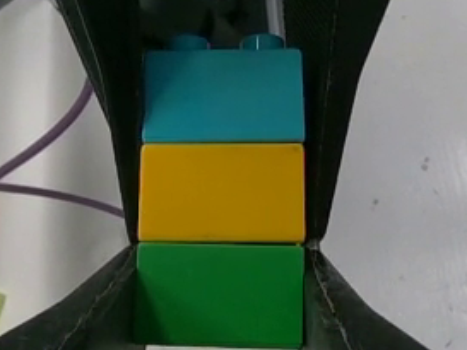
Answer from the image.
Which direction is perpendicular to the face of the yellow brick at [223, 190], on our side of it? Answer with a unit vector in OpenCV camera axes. x=-0.04, y=-0.13, z=-0.99
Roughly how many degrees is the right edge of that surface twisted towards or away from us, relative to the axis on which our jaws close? 1° towards
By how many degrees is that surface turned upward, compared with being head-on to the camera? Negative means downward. 6
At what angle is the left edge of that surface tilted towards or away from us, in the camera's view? 3° away
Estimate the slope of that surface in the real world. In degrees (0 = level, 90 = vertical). 40°
